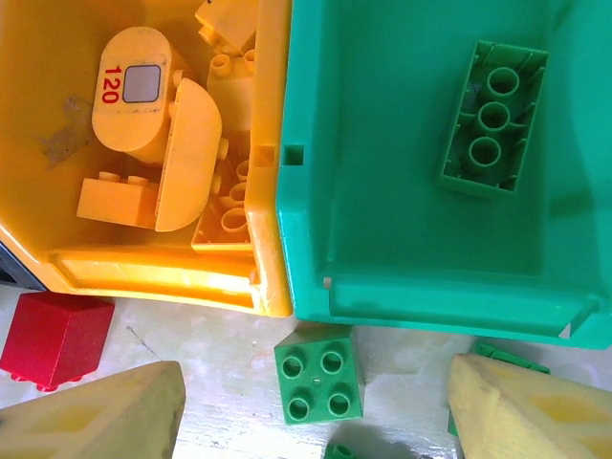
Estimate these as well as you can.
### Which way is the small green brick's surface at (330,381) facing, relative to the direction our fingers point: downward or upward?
up

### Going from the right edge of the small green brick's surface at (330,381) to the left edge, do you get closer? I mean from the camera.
no

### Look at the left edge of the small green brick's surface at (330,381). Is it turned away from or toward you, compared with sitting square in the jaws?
away

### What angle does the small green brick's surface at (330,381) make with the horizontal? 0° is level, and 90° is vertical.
1°

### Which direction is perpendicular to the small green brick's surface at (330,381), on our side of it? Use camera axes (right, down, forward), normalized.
(-0.20, -0.08, -0.98)

